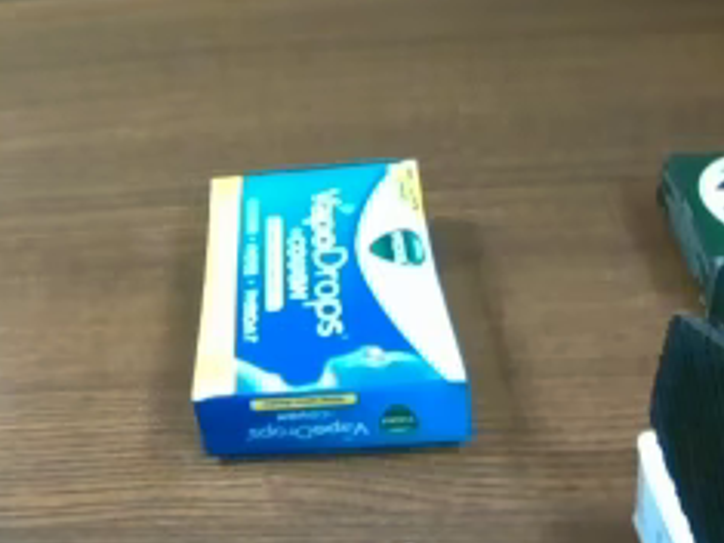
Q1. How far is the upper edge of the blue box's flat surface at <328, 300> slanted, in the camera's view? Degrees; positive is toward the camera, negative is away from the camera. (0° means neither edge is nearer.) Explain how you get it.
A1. Normal (right, down, forward): (-0.09, -0.74, -0.67)
Result: -46

